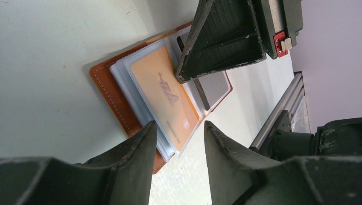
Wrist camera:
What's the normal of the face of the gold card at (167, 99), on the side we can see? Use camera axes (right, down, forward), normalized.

[0.72, -0.08, -0.69]

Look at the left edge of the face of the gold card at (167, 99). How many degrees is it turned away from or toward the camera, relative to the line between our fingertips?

Toward by 46 deg.

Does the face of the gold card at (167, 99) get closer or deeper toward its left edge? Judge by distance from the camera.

Closer.

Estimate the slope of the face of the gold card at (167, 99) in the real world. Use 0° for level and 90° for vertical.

3 deg.

